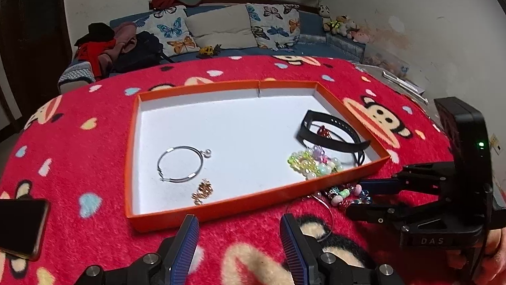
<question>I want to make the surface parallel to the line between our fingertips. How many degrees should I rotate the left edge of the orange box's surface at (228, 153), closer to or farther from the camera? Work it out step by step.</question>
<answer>Normal (right, down, forward): [0.14, -0.73, -0.67]
Line between the fingertips: [1.00, 0.01, 0.08]
Result: Turn it 4° farther from the camera.</answer>
